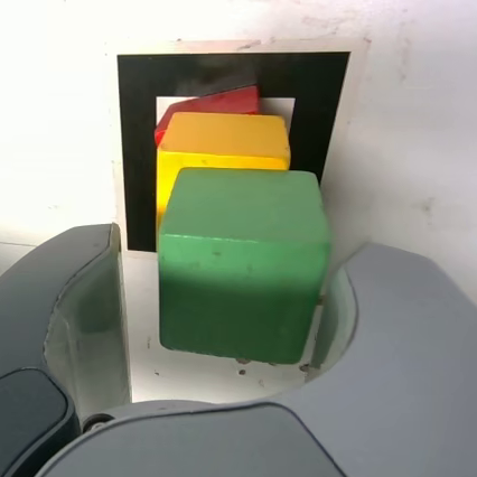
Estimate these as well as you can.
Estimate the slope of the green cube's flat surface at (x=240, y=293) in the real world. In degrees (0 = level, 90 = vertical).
4°

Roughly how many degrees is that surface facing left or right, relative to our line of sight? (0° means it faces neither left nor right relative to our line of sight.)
left by 3°

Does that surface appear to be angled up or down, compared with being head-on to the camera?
down

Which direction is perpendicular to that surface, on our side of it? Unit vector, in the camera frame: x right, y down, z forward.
(-0.04, 0.46, -0.89)

